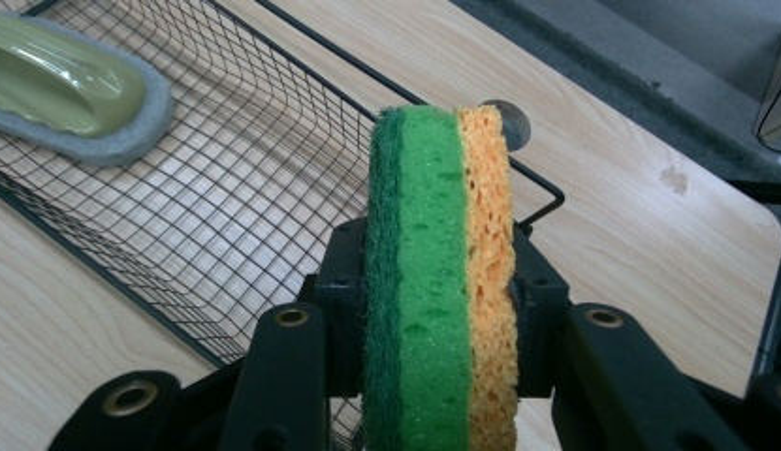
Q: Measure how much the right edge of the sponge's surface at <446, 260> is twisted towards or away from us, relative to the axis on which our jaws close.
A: 5 deg away.
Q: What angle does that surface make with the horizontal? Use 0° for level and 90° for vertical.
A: 5 deg.
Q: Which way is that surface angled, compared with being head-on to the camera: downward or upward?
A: Up.
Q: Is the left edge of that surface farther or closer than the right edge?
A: Closer.
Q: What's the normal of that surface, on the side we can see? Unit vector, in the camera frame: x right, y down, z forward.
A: x=0.10, y=-0.28, z=-0.95
